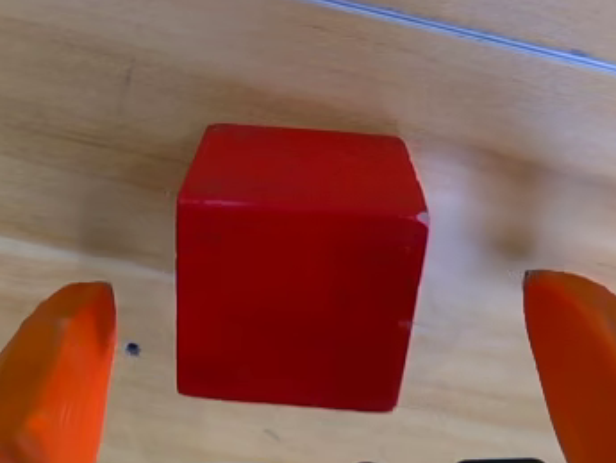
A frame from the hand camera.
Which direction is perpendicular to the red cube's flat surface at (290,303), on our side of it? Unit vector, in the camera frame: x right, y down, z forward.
x=-0.01, y=0.42, z=-0.91

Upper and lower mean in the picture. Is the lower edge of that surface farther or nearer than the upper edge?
Farther

